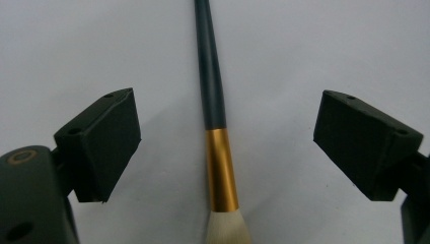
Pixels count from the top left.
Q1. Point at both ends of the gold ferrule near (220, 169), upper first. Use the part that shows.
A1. (215, 129) and (225, 211)

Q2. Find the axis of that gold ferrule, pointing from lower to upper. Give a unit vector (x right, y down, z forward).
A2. (-0.12, -0.99, 0.06)

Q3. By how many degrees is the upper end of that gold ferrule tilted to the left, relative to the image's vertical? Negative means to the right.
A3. 7

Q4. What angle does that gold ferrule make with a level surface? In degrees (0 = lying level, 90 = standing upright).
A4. 3 degrees

